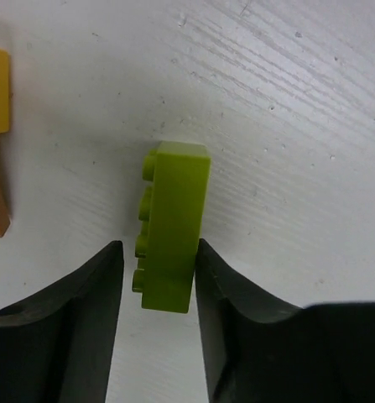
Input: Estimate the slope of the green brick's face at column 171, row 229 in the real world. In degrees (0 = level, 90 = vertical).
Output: 5 degrees
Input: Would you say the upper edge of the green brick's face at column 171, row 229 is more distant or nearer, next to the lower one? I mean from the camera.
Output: Nearer
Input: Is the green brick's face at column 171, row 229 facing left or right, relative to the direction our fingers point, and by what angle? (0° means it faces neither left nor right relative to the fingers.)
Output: Left by 8 degrees
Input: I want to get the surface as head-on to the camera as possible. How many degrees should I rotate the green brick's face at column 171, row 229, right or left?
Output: Turn it right by 7 degrees
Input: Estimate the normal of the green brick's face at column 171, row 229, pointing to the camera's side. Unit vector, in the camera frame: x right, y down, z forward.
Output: (-0.07, 0.29, -0.95)
